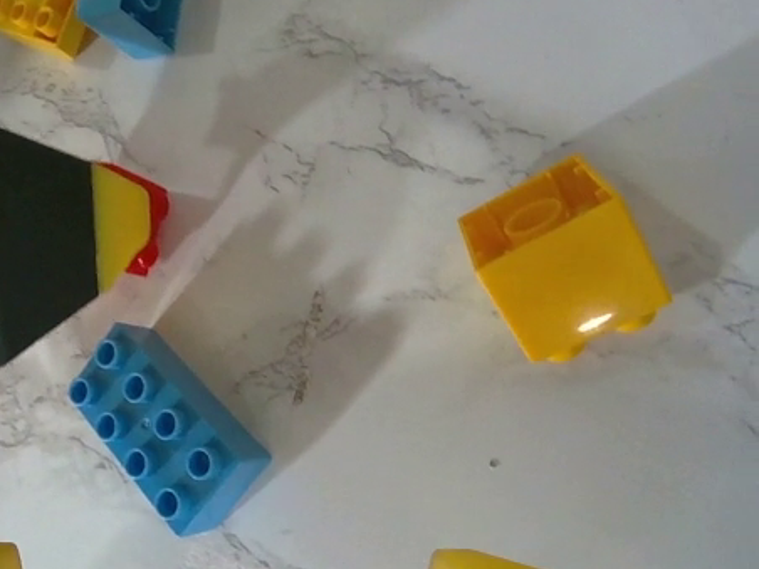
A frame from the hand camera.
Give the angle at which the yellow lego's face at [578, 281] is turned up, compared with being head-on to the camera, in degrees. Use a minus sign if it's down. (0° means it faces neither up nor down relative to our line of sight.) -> -27
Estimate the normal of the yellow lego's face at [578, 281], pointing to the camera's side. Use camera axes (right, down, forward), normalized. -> (0.03, 0.44, -0.90)
